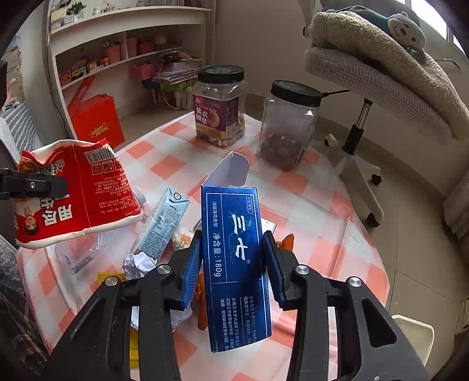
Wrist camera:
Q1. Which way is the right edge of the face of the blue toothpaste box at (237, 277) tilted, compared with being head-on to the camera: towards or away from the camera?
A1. away from the camera

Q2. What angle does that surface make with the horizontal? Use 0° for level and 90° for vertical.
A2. 19 degrees

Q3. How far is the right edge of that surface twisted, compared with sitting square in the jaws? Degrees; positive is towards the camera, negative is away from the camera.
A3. -12

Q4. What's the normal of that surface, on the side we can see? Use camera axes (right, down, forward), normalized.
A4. [0.21, -0.41, -0.89]

